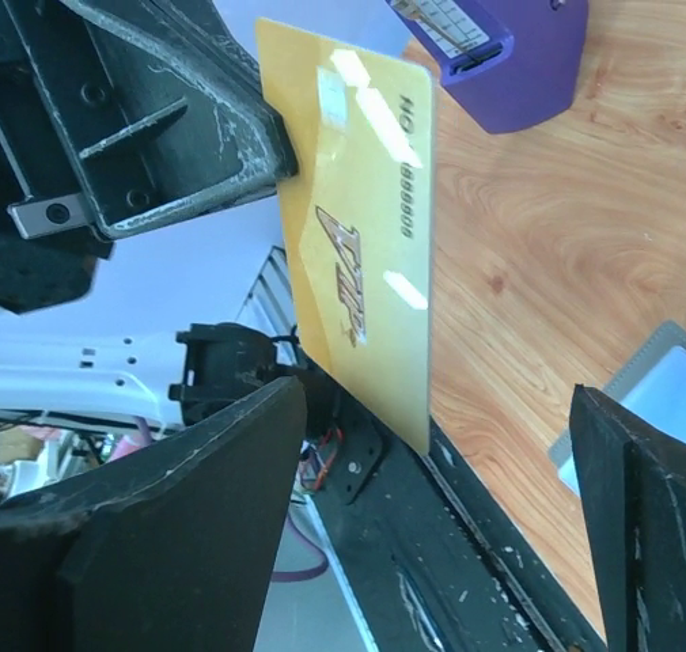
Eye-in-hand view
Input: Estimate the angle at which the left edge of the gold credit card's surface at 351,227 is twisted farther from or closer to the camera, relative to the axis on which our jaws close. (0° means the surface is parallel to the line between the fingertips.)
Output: Farther by 45 degrees
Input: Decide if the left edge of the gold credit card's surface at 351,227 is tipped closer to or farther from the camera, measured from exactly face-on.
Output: Farther
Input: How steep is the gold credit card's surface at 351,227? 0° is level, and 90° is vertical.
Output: 37 degrees
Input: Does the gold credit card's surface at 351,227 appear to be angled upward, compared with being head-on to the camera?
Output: No
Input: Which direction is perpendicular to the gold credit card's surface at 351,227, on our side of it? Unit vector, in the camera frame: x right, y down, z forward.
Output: [-0.82, 0.36, -0.44]
